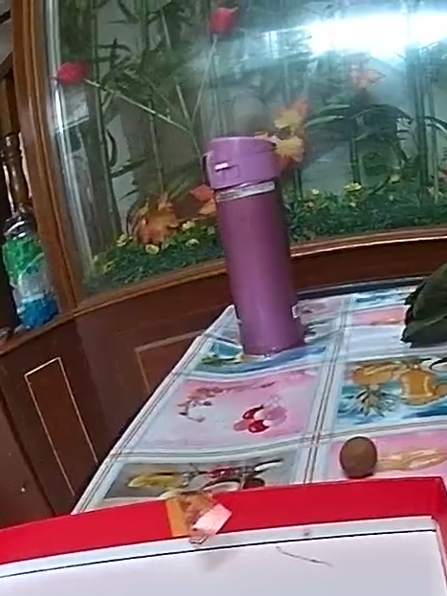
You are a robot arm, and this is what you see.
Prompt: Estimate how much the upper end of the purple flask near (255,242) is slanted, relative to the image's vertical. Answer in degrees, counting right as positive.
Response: -10

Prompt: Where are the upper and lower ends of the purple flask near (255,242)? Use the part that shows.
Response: (238,133) and (276,352)

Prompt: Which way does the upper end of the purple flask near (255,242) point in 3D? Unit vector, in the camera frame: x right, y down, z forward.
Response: x=-0.24, y=-0.95, z=-0.20

